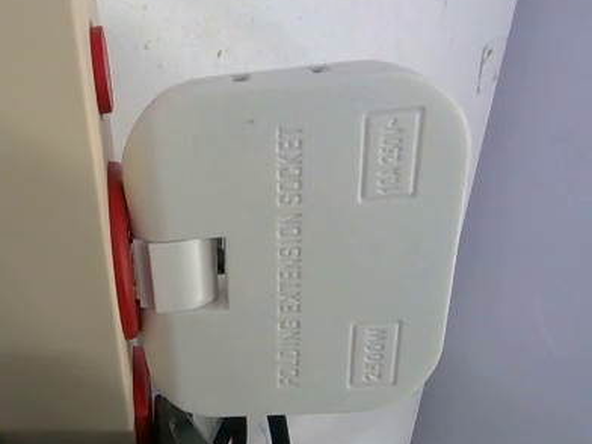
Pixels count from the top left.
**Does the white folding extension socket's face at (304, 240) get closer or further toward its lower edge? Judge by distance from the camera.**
Further.

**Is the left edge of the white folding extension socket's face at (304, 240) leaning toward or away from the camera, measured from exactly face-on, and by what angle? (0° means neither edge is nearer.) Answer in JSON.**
{"direction": "toward", "degrees": 11}

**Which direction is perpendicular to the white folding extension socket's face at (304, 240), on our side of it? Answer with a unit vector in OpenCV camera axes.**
(0.17, 0.33, -0.93)

